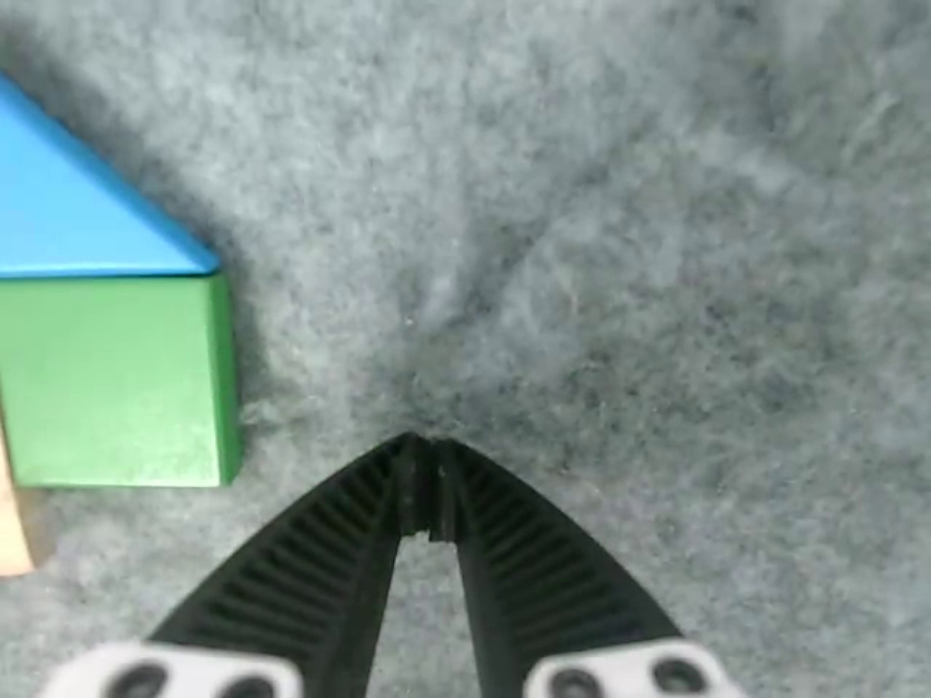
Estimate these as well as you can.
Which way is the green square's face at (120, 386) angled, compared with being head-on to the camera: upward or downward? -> Downward.
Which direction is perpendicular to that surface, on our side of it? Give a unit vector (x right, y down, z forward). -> [-0.03, 0.26, -0.97]
